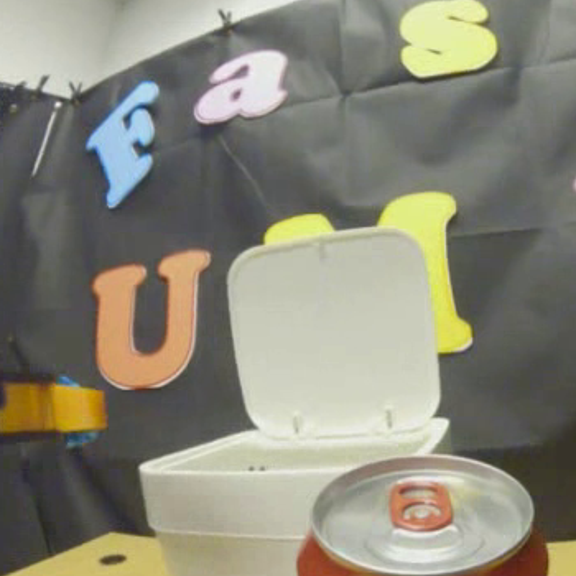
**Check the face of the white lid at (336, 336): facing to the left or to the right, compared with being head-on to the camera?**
Left.

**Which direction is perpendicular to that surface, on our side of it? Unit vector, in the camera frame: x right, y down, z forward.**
[-0.40, -0.04, -0.91]

